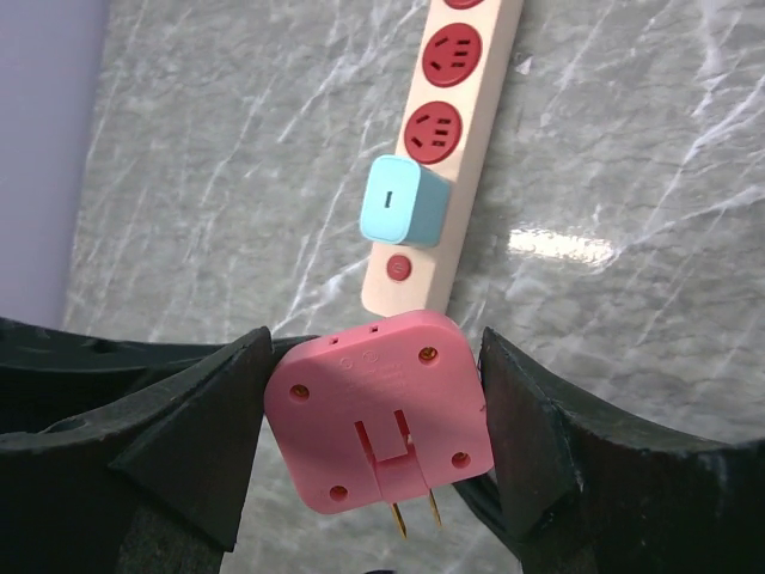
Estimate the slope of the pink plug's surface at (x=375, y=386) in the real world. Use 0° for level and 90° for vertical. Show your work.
Normal (right, down, forward): x=-0.02, y=0.29, z=-0.96
Up: x=-0.54, y=-0.05, z=-0.84
Result: 37 degrees.
